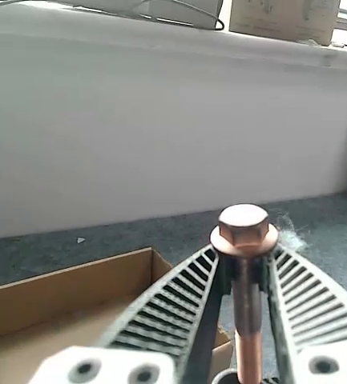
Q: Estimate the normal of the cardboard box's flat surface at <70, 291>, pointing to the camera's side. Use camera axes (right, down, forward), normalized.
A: x=0.47, y=0.36, z=-0.80
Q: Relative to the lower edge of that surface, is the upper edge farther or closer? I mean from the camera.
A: closer
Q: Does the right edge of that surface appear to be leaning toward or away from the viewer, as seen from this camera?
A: away
